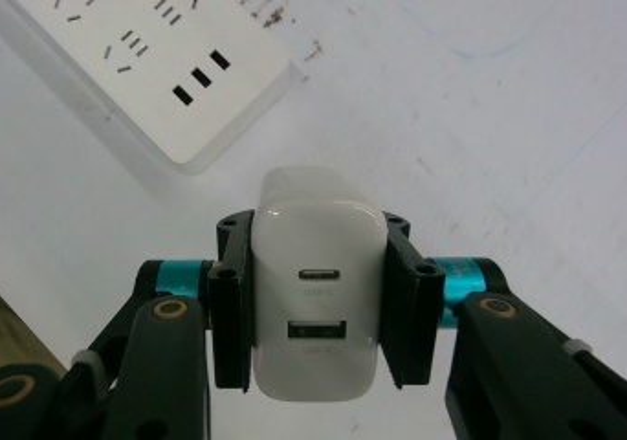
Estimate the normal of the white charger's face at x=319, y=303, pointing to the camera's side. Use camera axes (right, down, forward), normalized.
(0.10, 0.28, -0.95)
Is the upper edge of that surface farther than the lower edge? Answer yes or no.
No
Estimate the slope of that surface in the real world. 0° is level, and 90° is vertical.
21°
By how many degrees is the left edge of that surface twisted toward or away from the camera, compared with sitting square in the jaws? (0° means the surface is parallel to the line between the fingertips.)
Away by 1°
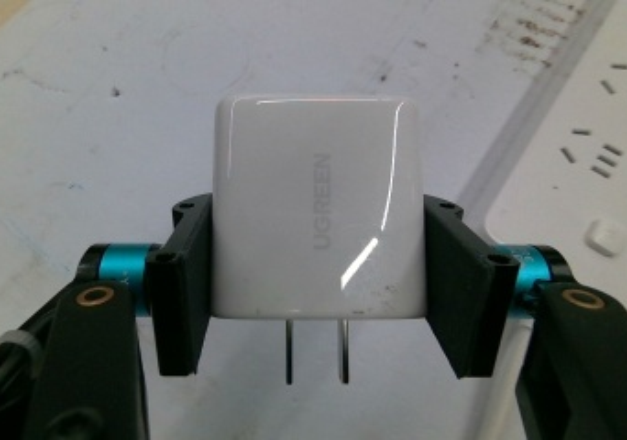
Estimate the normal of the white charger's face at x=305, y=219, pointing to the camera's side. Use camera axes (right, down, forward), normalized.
(0.06, -0.08, -0.99)
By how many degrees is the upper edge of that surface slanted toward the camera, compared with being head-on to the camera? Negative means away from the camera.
-5
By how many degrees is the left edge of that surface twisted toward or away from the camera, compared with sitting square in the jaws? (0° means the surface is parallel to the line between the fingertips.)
Away by 2°
